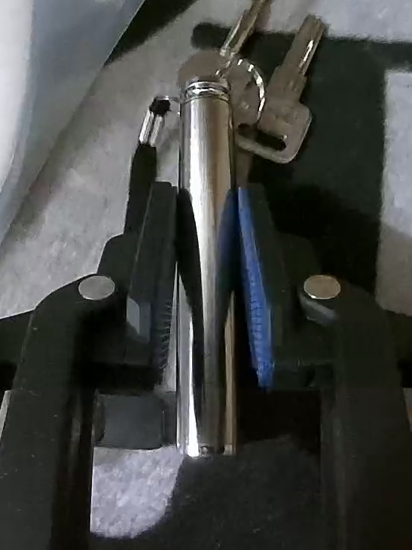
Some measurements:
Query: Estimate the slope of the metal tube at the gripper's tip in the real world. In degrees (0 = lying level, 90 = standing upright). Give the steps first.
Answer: Ends: lower x=205, y=456; upper x=207, y=77
Axis, upper to lower (right, down, forward): (0.00, 0.98, -0.20)
Up: (-0.16, -0.22, -0.96)
Result: 1°
